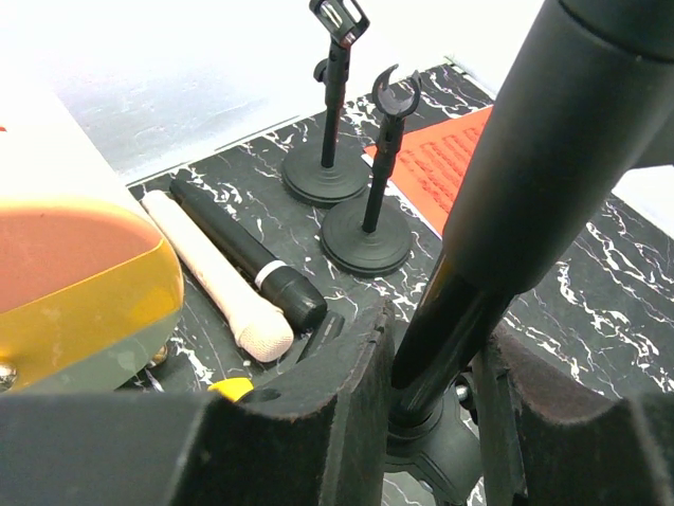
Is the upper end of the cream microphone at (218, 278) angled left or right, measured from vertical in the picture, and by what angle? 39° left
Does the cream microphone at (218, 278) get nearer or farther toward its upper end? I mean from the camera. farther
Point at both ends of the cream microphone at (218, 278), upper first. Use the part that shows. (149, 192) and (280, 356)
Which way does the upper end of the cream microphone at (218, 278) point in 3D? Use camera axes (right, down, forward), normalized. (-0.60, -0.63, 0.50)
